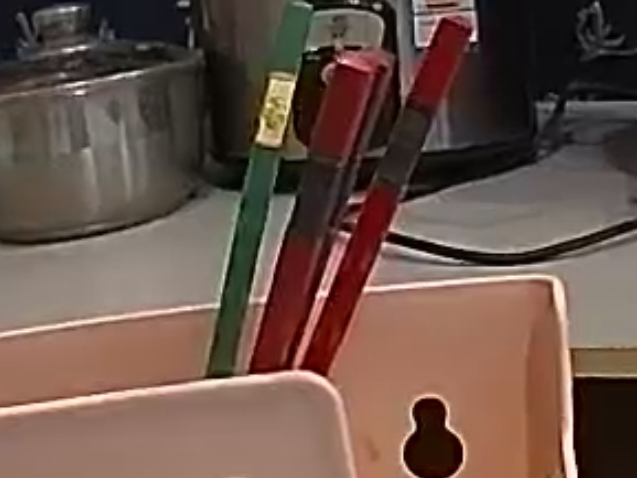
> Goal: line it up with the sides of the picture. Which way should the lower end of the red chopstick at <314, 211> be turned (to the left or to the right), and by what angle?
Turn it 16° to the right
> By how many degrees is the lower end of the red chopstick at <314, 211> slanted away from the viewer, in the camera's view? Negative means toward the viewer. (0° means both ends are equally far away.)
38
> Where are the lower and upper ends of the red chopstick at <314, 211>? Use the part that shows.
<268, 375> and <363, 49>
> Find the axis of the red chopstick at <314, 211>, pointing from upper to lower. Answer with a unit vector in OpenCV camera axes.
x=-0.21, y=0.75, z=0.62
